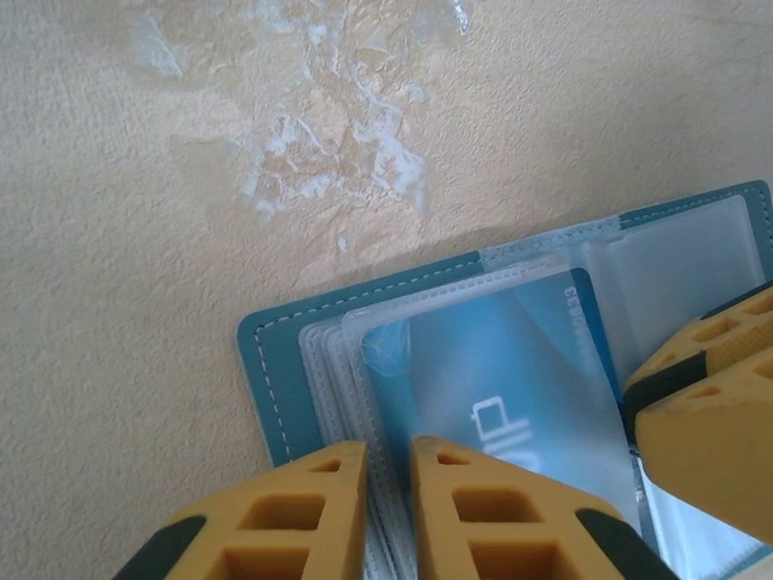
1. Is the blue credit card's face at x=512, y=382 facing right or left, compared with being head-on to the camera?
right
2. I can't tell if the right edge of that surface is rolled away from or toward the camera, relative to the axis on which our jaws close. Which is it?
away from the camera
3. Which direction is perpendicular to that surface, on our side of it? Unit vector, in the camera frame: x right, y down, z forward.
(0.32, -0.05, -0.94)
